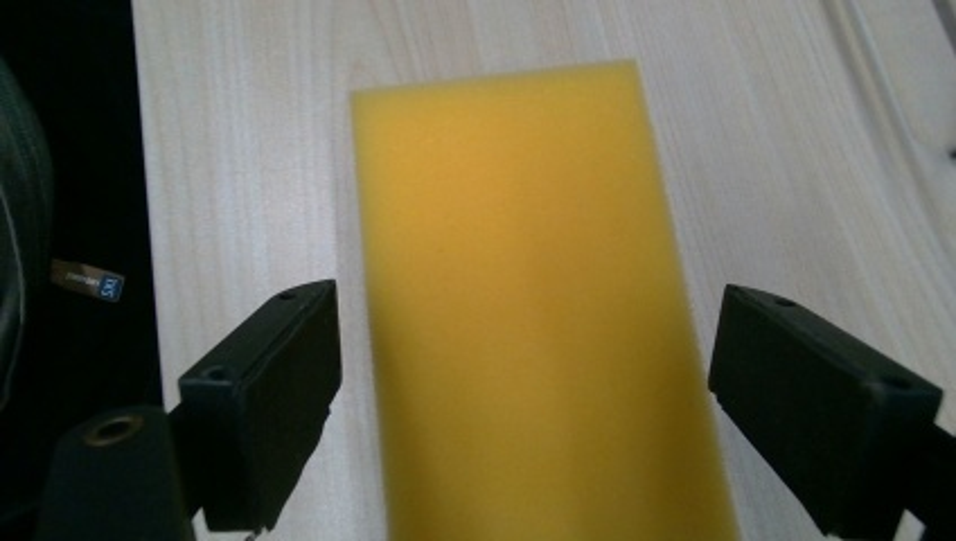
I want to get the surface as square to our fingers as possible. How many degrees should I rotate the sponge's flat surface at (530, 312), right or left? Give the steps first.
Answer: Normal (right, down, forward): (0.01, -0.21, -0.98)
Fingers: (-0.01, -0.31, 0.95)
Result: 0 degrees
